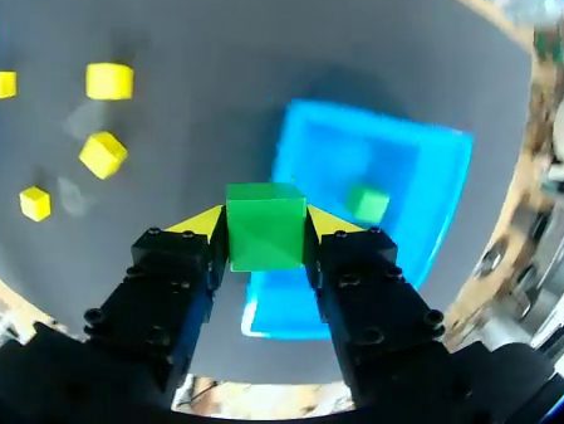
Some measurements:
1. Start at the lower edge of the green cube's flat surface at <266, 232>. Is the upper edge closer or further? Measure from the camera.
Closer.
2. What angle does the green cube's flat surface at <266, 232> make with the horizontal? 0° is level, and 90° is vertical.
8°.
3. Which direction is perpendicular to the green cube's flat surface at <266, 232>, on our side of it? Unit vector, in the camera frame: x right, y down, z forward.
[0.05, 0.32, -0.95]
